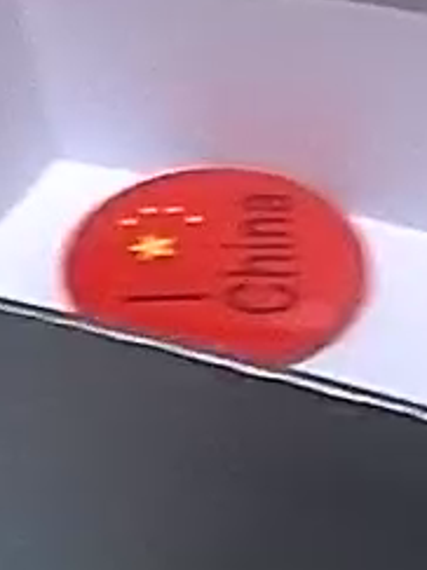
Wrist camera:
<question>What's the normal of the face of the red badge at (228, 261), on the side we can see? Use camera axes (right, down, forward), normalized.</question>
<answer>x=-0.05, y=-0.72, z=-0.70</answer>
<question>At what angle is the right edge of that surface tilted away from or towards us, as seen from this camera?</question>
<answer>4 deg towards us</answer>
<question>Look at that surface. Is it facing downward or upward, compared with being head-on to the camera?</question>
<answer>upward</answer>
